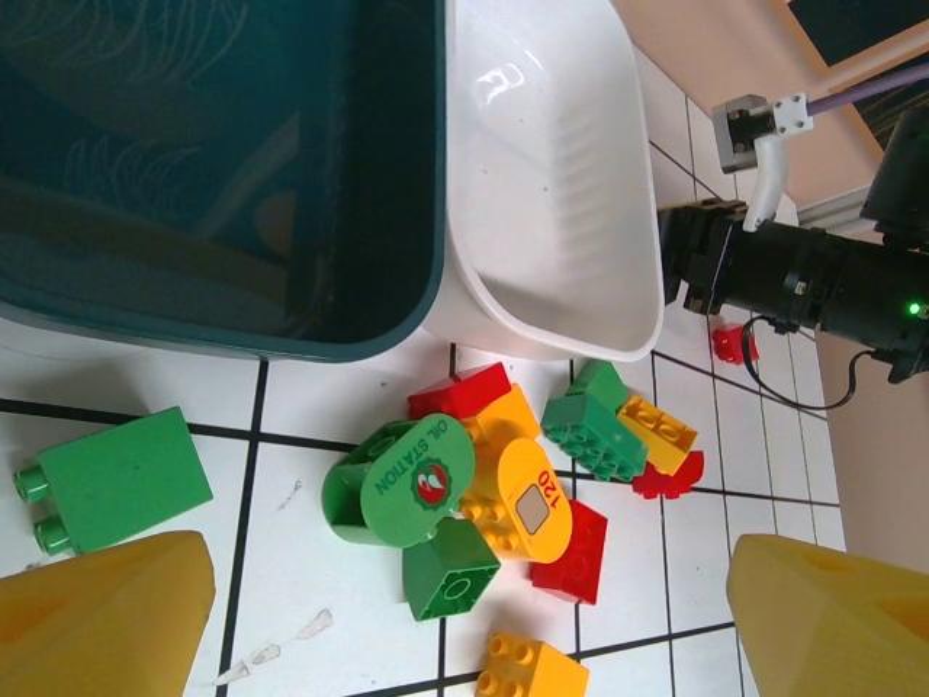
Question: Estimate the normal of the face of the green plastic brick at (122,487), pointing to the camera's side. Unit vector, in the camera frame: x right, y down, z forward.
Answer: x=0.66, y=-0.20, z=-0.73

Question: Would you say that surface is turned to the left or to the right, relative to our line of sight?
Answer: right

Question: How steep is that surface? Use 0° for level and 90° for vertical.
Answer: 1°

